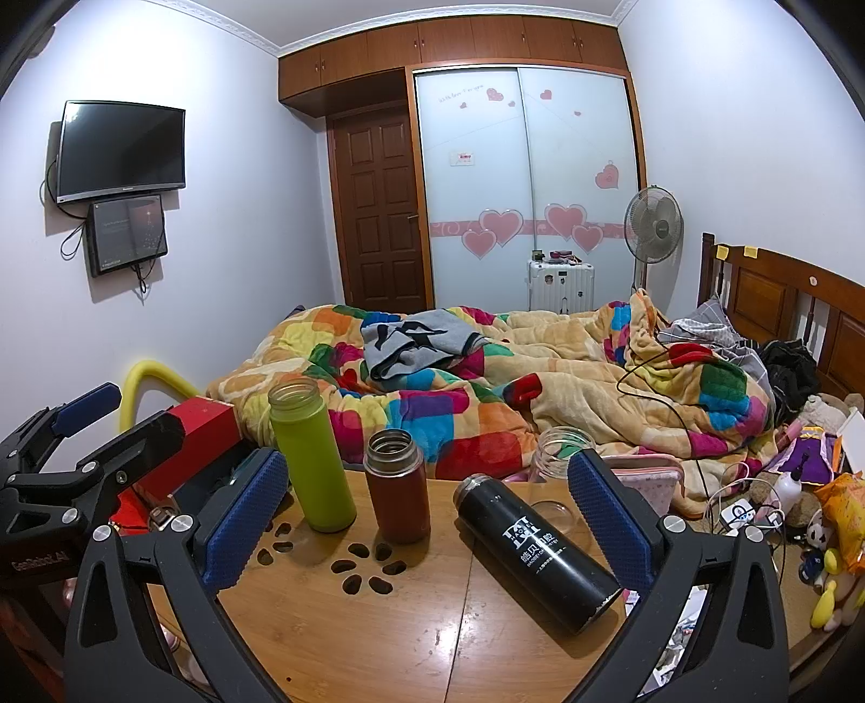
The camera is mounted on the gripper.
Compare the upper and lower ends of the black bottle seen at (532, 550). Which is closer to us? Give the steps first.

Ends: upper (464, 480); lower (600, 616)
Axis, lower to upper (right, down, forward): x=-0.46, y=-0.30, z=0.83
Result: lower

